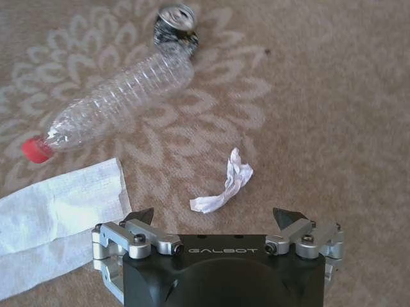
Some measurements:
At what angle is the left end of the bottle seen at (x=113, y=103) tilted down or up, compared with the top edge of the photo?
33 deg down
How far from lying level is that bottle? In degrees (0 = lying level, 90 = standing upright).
2 deg
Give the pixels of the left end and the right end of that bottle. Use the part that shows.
(x=28, y=158) and (x=190, y=55)
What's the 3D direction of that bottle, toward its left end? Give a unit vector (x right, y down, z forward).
x=-0.82, y=0.56, z=-0.11
